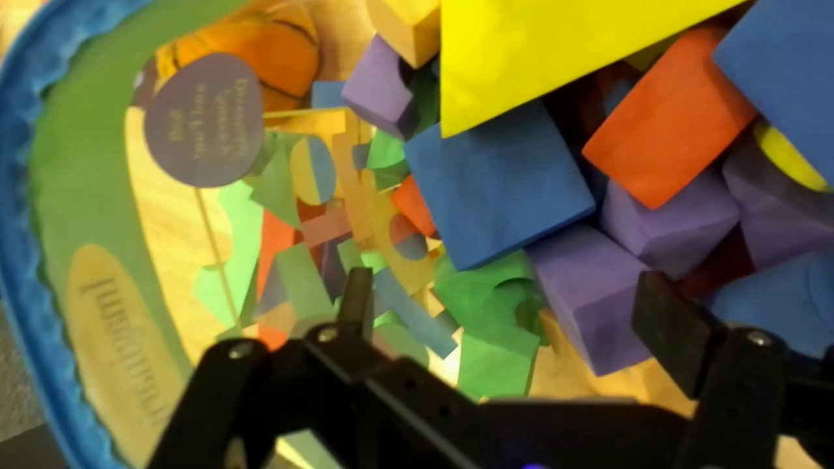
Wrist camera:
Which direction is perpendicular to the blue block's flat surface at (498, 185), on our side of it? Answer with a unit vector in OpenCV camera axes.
(-0.35, -0.04, -0.94)

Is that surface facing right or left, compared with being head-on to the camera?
left

